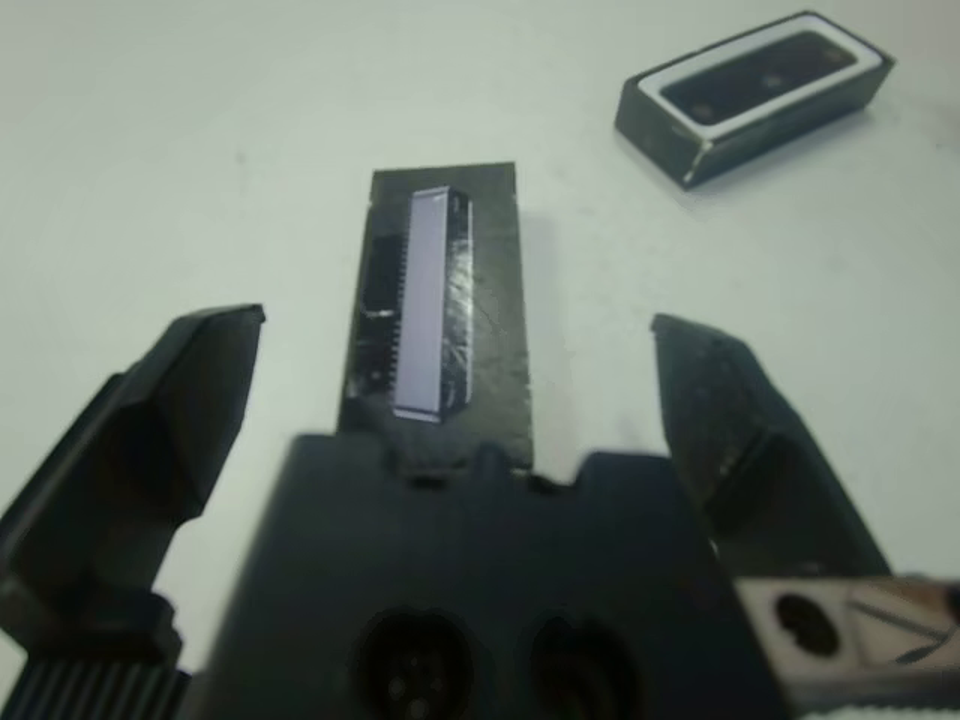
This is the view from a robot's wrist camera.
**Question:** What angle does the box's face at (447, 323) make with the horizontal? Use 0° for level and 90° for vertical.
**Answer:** 1 deg

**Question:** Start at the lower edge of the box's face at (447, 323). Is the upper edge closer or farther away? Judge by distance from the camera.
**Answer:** farther away

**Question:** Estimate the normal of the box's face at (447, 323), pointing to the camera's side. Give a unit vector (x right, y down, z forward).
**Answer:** (-0.02, -0.46, -0.89)

